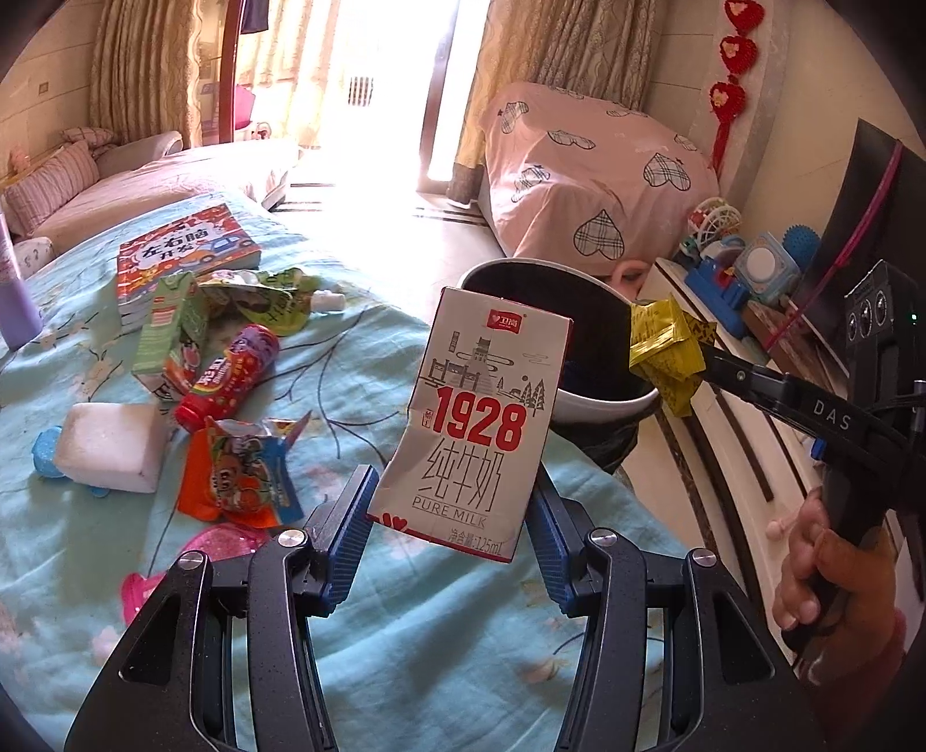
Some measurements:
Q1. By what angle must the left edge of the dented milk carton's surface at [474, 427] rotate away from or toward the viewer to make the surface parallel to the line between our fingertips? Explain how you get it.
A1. Normal (right, down, forward): [-0.02, -0.33, -0.94]
Line between the fingertips: [1.00, 0.01, 0.06]
Result: turn it toward the viewer by 5 degrees

